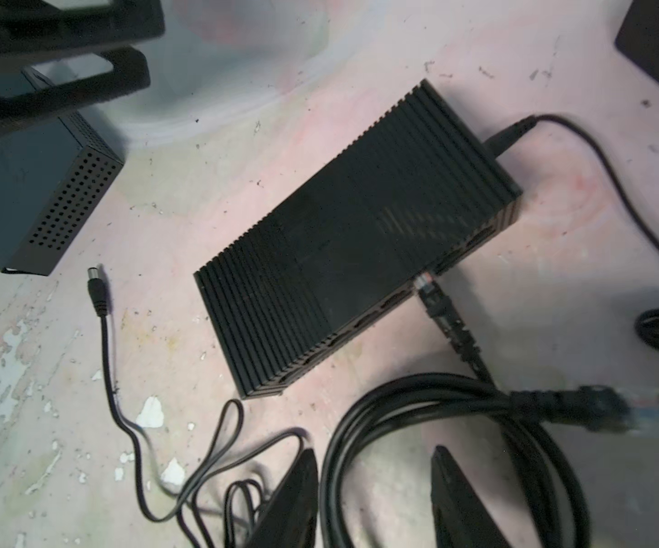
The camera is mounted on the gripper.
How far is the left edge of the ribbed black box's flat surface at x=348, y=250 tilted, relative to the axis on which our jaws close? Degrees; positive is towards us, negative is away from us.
-18

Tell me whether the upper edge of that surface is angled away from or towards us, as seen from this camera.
Away from us

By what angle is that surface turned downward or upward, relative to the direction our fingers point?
39° upward

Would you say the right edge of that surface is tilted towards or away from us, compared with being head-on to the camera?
Towards us

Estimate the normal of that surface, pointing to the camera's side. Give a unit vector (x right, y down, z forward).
x=-0.42, y=-0.23, z=-0.88

